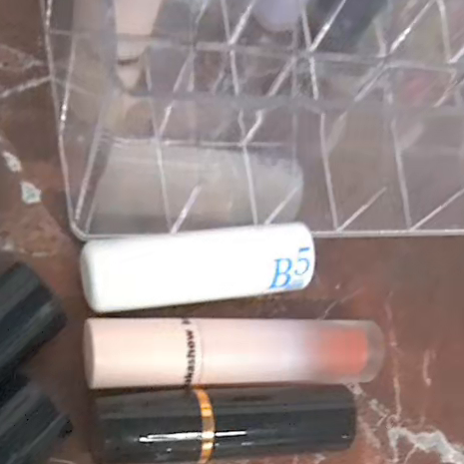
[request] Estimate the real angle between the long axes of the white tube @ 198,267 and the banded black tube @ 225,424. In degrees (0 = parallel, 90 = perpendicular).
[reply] 6 degrees
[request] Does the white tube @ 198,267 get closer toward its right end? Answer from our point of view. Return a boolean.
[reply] false
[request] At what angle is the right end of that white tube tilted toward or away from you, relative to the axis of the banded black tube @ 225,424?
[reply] away by 2 degrees
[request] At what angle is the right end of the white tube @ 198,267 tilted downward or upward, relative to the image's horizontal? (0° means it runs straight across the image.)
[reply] up by 7 degrees
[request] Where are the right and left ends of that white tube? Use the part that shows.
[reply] 314,253 and 82,282
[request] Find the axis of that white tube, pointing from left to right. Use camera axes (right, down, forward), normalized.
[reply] x=0.92, y=-0.08, z=0.38
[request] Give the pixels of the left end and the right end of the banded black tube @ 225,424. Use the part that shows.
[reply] 93,434 and 358,414
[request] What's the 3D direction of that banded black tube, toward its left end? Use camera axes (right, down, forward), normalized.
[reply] x=-0.94, y=-0.02, z=-0.34
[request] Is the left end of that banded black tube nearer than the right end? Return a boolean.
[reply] true
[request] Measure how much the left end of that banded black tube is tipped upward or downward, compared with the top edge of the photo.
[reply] down by 4 degrees
